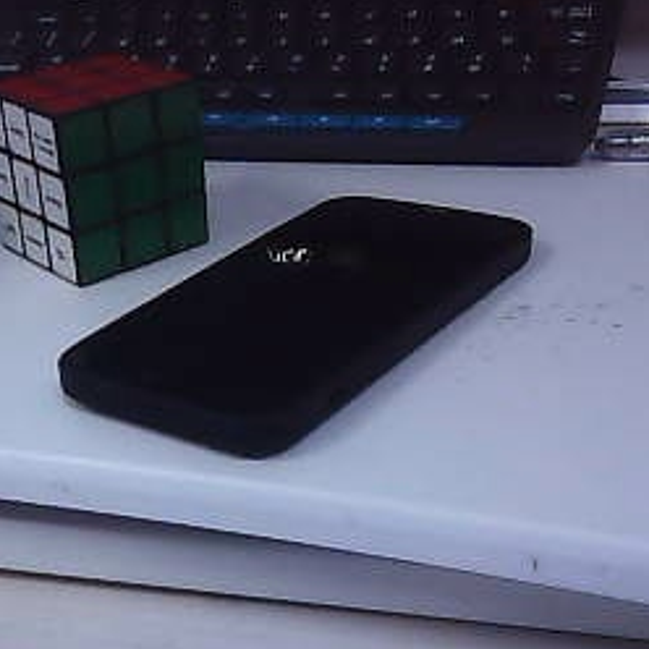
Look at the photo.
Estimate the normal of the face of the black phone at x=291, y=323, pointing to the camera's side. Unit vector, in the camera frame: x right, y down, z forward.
x=-0.01, y=-0.91, z=-0.42

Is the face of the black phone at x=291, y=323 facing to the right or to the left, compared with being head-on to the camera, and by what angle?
To the left by 4°

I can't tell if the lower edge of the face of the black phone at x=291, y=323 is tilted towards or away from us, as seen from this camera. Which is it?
Towards us

